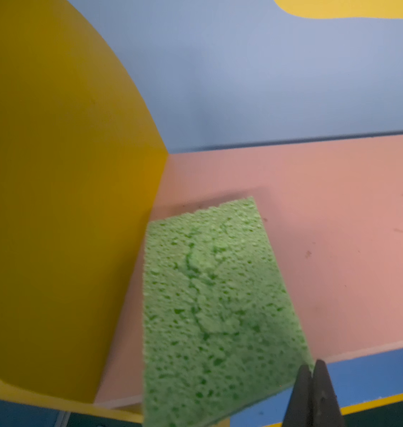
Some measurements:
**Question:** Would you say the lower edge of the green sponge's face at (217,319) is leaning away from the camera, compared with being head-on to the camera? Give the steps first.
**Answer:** Normal (right, down, forward): x=-0.27, y=-0.68, z=-0.68
Result: no

